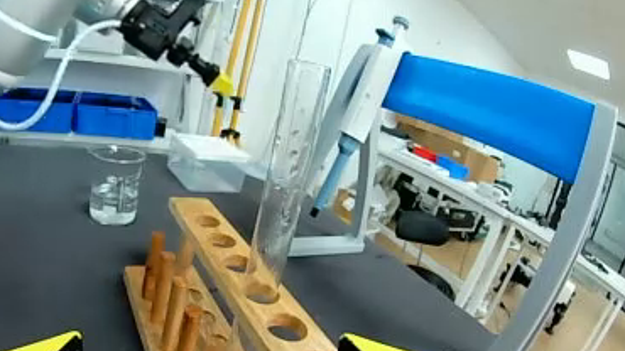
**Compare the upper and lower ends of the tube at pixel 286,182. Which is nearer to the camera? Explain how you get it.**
Ends: lower 256,301; upper 310,62
Axis, upper to lower (right, down, forward): x=-0.24, y=0.92, z=0.30
Result: Upper

